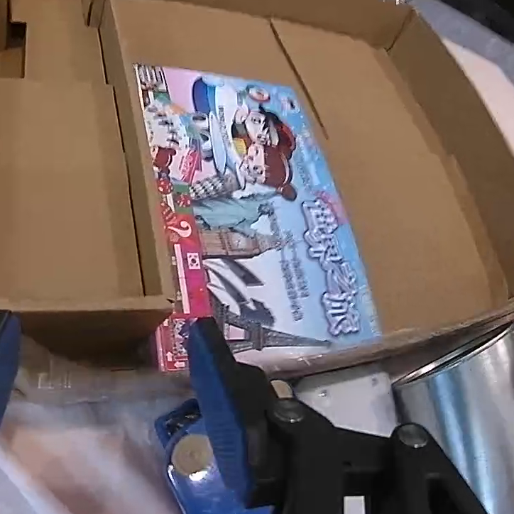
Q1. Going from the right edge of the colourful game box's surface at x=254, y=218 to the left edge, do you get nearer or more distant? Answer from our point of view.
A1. Nearer.

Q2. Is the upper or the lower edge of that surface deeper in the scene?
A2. The upper edge.

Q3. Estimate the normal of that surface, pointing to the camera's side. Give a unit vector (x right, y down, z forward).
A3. (0.47, -0.42, -0.78)

